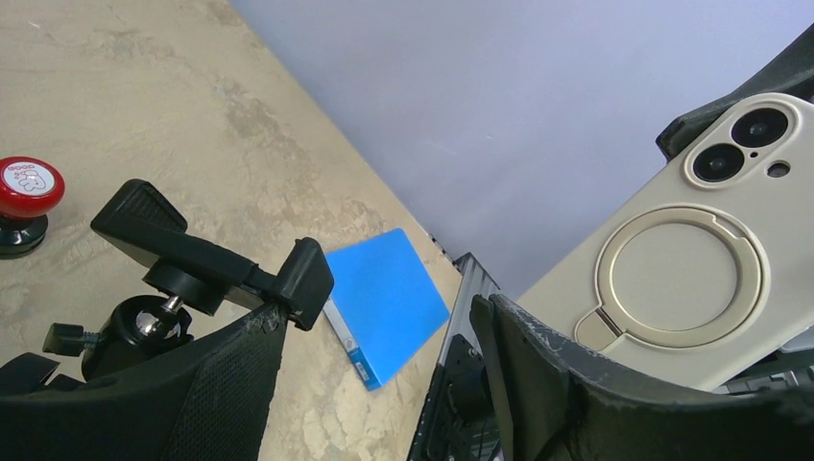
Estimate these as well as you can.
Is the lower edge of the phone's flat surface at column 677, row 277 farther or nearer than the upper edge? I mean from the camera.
nearer
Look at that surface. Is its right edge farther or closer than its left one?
closer
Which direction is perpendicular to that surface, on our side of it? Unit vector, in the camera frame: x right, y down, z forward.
(-0.70, -0.32, -0.64)
